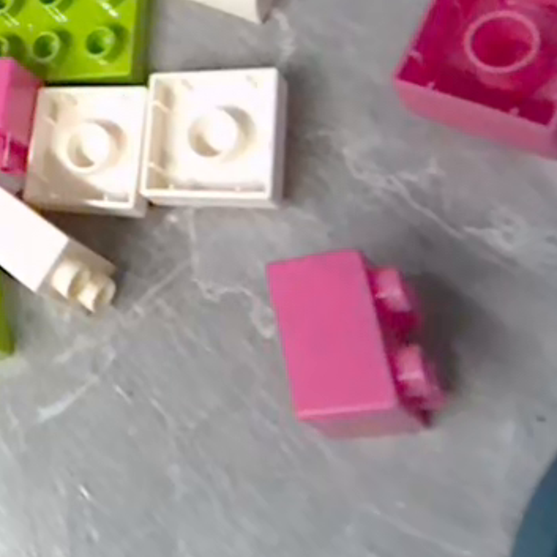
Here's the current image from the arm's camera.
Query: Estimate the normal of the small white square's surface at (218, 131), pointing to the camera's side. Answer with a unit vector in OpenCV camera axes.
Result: (-0.31, -0.15, -0.94)
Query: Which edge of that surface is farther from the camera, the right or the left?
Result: left
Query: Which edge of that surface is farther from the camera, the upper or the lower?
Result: upper
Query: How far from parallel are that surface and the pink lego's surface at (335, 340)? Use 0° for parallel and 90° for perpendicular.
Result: 4°
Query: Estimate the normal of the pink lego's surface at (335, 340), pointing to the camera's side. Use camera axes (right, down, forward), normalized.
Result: (-0.26, -0.20, -0.94)
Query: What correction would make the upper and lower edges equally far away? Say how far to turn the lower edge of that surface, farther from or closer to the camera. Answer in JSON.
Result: {"turn": "farther", "degrees": 10}
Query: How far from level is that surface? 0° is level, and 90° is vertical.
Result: 1°
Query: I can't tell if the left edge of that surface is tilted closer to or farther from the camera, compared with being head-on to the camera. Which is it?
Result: farther
